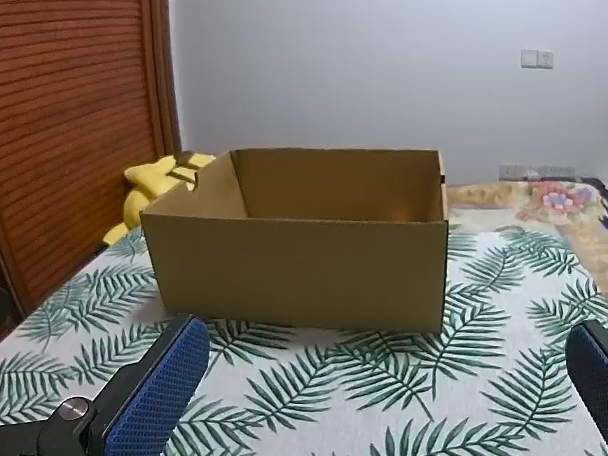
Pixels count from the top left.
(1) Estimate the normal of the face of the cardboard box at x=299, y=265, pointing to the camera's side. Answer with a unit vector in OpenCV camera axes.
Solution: [-0.25, 0.47, -0.85]
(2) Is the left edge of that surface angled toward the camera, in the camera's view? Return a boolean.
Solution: False
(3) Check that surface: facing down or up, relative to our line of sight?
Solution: Down.
